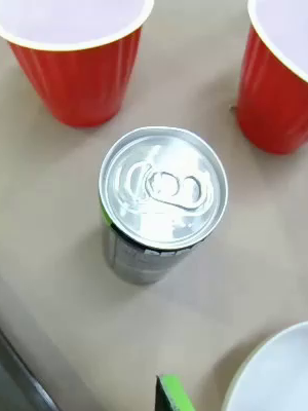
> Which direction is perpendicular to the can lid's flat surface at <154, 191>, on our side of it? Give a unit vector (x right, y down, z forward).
[0.12, -0.23, -0.97]
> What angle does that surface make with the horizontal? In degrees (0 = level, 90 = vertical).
6°
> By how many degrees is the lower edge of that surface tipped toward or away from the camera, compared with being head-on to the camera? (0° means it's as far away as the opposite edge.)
15° toward the camera
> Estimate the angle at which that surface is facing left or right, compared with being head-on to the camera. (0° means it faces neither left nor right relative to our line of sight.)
7° right
